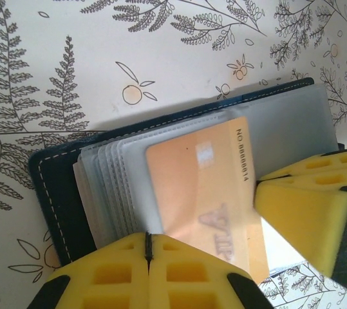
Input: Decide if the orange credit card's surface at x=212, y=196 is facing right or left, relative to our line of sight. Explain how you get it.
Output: Normal (right, down, forward): [0.54, 0.07, -0.84]
Result: right
